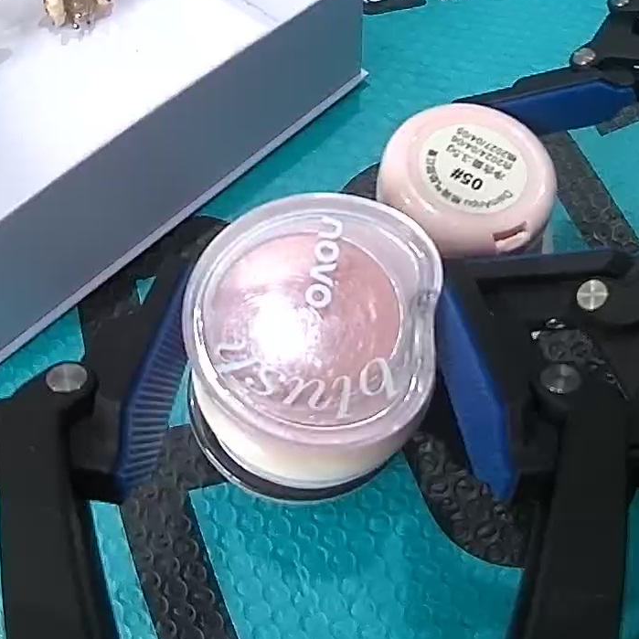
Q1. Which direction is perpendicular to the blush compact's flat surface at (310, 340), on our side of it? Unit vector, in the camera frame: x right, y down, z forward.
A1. (0.09, -0.36, -0.93)

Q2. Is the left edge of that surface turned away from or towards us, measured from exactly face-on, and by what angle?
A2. 4 degrees towards us

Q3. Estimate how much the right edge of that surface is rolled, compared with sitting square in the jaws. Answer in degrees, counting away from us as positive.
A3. 4

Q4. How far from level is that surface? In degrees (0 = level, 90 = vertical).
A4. 5 degrees

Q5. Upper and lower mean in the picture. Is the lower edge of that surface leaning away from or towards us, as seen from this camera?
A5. Towards us

